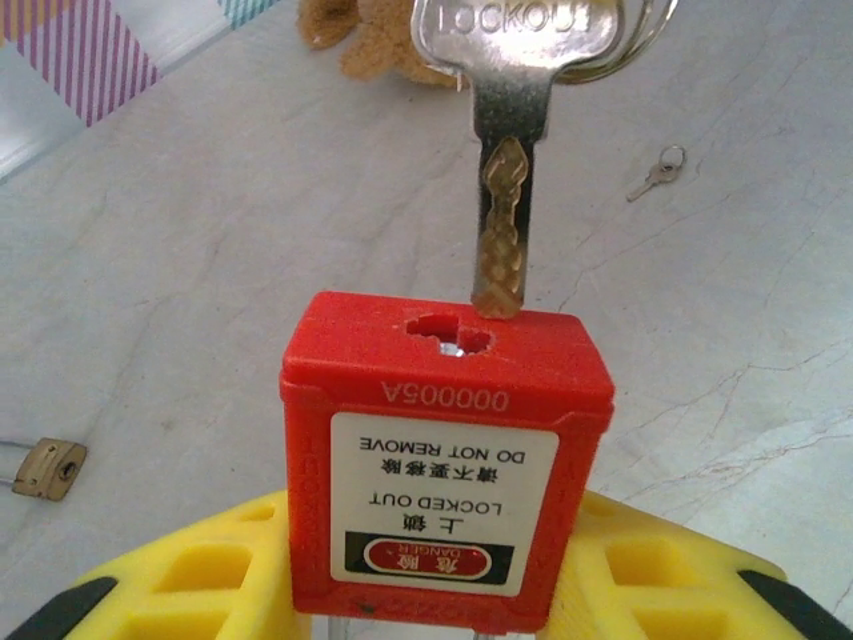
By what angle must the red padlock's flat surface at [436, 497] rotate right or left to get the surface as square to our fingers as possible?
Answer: Turn it 3 degrees right.
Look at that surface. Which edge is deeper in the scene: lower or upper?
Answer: Lower.
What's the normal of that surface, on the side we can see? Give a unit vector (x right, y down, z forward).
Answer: x=-0.03, y=0.41, z=-0.91
